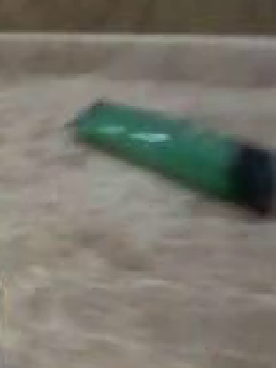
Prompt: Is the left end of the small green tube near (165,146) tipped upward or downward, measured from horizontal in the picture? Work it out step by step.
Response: Ends: left (75,112); right (275,188)
Result: Up

